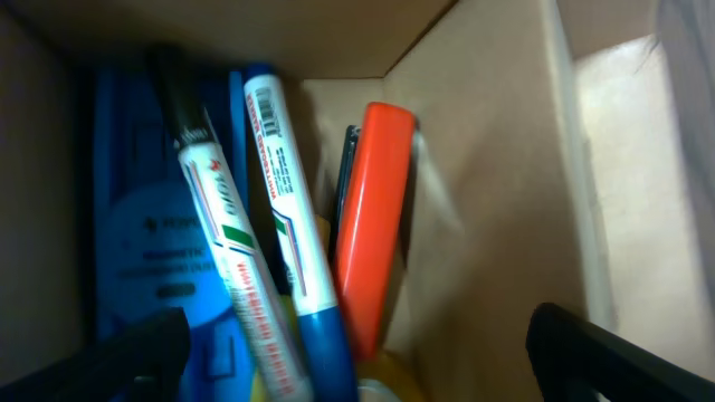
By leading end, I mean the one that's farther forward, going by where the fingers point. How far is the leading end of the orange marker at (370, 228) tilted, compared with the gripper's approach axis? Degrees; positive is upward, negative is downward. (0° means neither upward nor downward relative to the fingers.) 62
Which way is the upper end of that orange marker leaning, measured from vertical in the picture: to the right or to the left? right
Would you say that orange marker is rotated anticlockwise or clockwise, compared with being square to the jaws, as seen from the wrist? clockwise
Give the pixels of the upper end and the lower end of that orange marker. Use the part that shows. (388, 104) and (352, 358)
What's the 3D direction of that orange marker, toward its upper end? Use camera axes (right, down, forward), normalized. [0.14, -0.99, 0.05]
